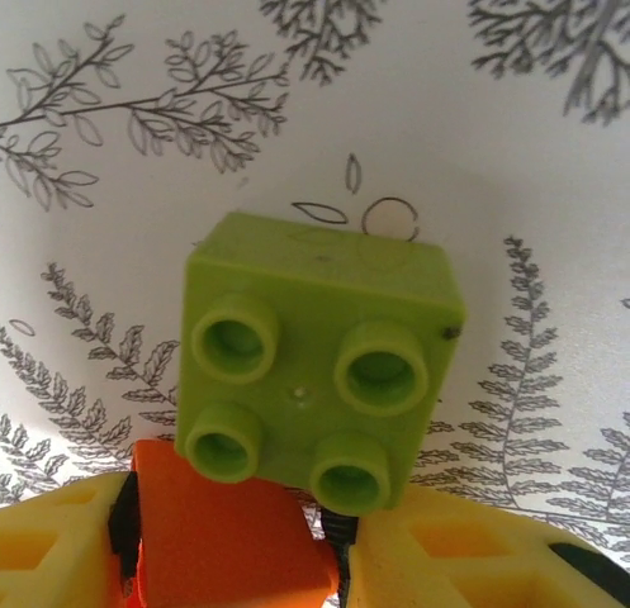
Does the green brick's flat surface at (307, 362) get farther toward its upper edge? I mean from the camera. No.
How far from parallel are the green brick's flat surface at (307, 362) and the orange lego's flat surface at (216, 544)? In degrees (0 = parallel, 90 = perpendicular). 77 degrees.
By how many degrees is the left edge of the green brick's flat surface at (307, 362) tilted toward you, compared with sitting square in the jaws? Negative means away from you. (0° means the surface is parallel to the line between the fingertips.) -14
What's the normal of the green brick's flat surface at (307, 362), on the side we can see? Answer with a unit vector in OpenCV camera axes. x=-0.07, y=0.38, z=-0.92
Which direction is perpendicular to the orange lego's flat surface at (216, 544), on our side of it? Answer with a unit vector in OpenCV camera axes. x=0.31, y=-0.76, z=-0.58
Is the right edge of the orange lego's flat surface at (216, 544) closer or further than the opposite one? Further.
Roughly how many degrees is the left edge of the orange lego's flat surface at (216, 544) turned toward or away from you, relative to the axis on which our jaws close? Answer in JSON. {"direction": "toward", "degrees": 13}
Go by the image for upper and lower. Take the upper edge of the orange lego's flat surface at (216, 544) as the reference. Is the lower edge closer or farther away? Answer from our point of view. Closer.
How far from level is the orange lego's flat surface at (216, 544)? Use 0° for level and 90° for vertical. 81 degrees.
